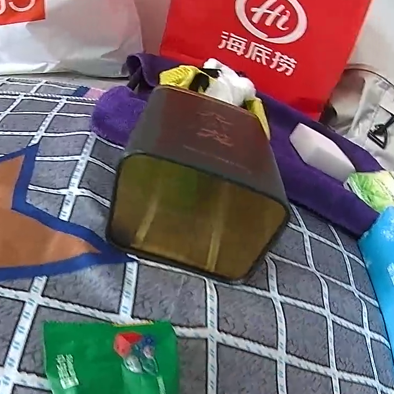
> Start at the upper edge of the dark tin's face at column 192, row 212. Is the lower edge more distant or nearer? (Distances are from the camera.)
More distant
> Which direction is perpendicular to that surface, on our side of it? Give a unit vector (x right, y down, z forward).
(-0.07, 0.57, -0.82)
